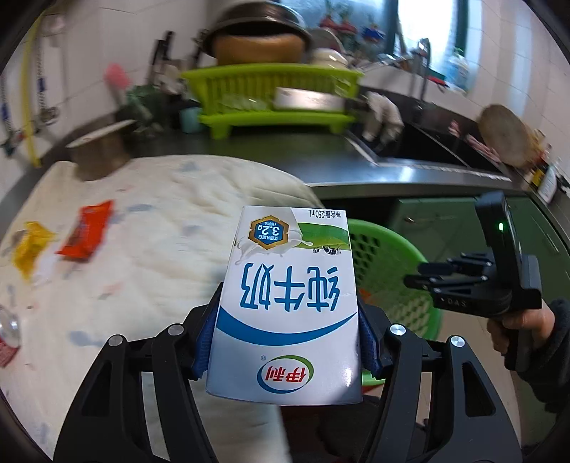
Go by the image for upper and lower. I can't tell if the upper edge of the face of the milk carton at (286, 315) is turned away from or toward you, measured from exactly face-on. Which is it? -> away
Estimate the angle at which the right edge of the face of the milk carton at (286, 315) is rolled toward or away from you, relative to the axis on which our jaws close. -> 0 deg
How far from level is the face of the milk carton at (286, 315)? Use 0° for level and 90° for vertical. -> 6 deg
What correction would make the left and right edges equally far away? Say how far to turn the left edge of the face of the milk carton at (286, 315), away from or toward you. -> turn it 1 deg away from me
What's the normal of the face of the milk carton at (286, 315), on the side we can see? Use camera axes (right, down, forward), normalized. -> x=0.00, y=-0.64, z=-0.77
